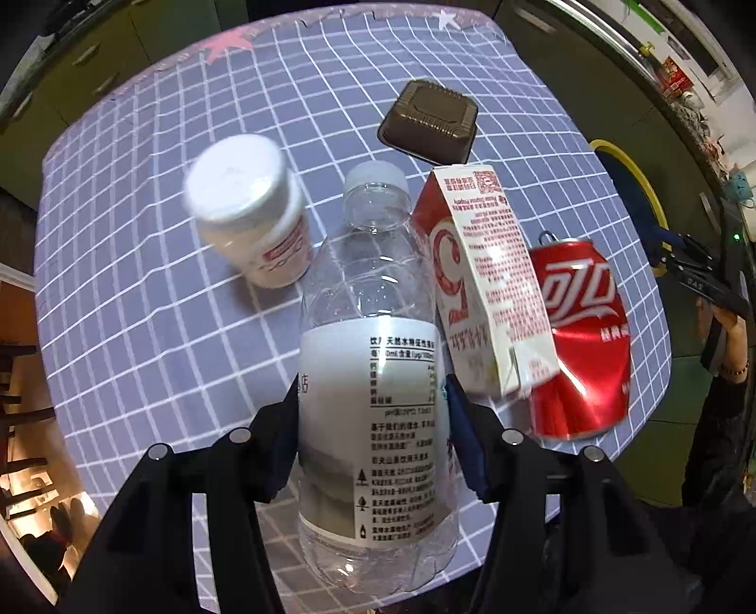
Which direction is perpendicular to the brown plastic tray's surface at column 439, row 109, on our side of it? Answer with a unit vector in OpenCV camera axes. x=0.07, y=-0.09, z=-0.99
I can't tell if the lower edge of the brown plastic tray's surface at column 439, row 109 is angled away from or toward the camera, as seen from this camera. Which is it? Toward.
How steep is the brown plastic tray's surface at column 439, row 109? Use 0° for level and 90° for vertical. 5°.
